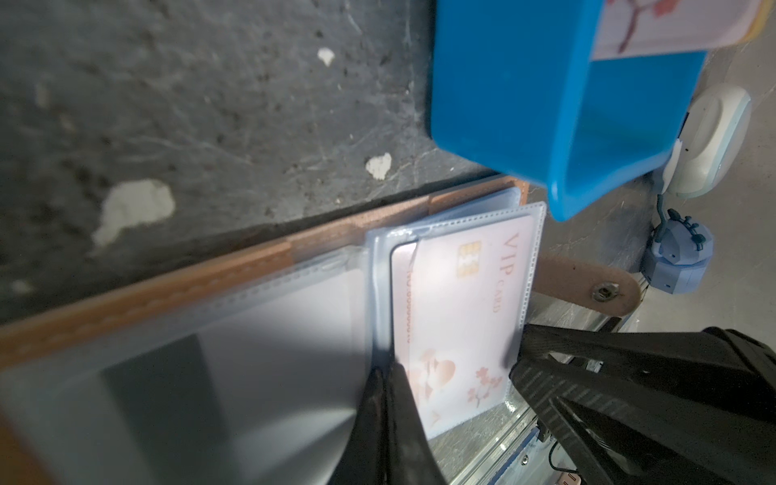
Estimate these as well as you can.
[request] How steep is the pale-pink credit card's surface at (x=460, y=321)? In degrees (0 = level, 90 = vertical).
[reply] 14 deg
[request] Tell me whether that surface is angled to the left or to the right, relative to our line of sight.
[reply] To the right
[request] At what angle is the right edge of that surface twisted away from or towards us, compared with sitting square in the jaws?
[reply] 22 deg away from us
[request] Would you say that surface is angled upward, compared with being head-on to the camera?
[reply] No
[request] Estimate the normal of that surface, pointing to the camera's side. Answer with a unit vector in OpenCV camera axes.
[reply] [0.38, 0.36, -0.85]
